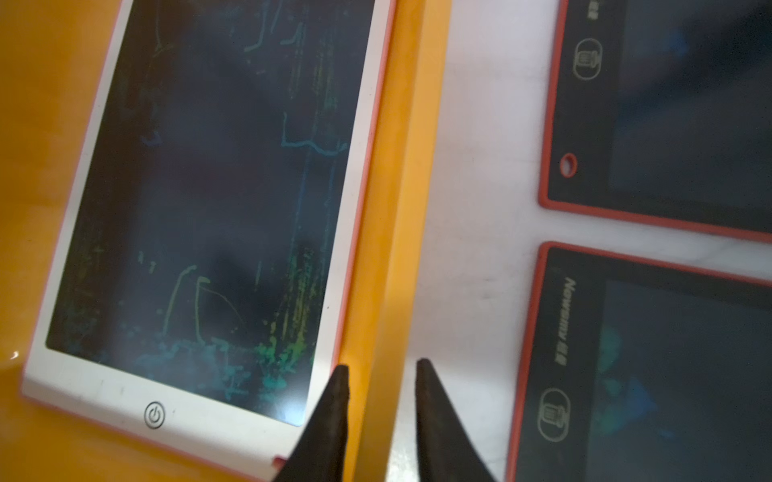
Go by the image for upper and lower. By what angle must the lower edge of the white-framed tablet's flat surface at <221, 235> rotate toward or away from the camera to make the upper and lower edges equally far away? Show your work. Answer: Normal (right, down, forward): (-0.09, -0.06, -0.99)
Result: turn it away from the camera by 6 deg
